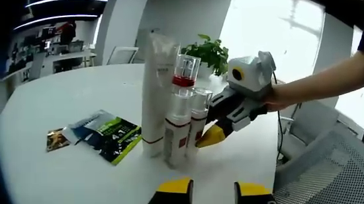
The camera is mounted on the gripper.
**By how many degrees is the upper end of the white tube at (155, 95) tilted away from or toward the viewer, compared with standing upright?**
4° away from the viewer

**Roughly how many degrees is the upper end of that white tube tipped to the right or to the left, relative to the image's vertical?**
7° to the right

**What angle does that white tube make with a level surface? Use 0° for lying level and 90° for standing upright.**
86°

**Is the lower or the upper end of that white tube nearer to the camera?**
the upper end

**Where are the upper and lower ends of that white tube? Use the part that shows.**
(167, 35) and (152, 156)

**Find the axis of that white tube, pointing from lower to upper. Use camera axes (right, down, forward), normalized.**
(0.17, -0.94, -0.30)

